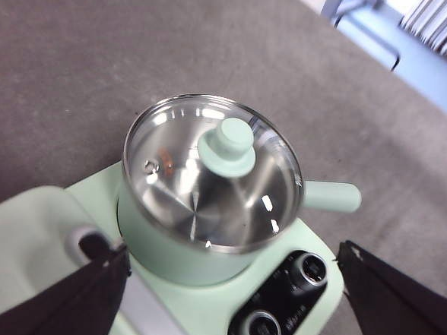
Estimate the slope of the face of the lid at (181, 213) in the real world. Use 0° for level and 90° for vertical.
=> 2°.
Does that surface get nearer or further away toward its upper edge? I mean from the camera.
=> Further away.
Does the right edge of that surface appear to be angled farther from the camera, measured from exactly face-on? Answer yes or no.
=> Yes.
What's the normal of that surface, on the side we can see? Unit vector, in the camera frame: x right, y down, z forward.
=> [0.32, -0.55, -0.77]
